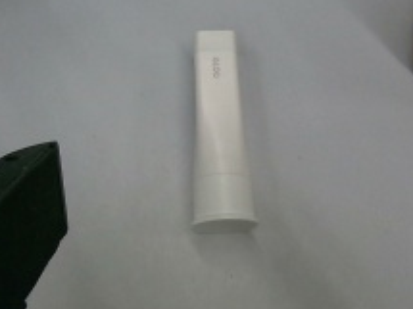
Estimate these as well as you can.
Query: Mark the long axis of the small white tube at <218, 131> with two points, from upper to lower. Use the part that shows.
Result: <213, 30> and <224, 232>
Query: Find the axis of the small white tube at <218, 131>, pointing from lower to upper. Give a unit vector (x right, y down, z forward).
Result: x=-0.04, y=-0.94, z=0.35
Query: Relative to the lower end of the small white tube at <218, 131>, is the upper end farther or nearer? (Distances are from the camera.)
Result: farther
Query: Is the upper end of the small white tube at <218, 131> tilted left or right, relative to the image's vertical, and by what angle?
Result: 3° left
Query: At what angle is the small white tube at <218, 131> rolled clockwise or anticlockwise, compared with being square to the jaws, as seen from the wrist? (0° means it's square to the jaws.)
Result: 4° anticlockwise
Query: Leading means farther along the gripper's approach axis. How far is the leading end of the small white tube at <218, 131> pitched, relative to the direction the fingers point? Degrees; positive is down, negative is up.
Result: -48
